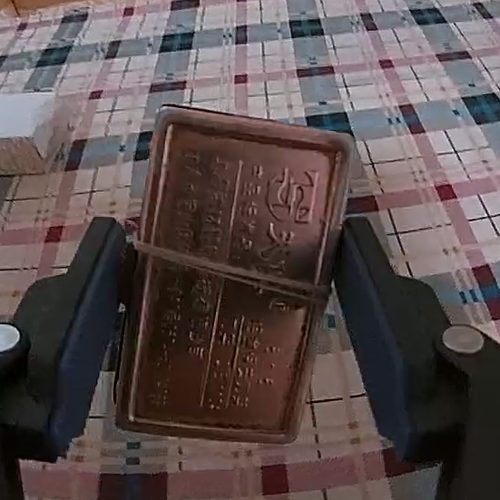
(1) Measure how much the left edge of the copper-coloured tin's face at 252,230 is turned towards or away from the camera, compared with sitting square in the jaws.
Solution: 2 degrees towards
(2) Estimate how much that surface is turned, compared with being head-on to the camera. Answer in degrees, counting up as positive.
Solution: -7
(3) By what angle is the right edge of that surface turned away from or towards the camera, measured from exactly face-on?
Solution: 5 degrees away
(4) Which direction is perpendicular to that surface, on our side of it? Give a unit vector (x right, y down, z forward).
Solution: x=0.09, y=0.15, z=-0.98
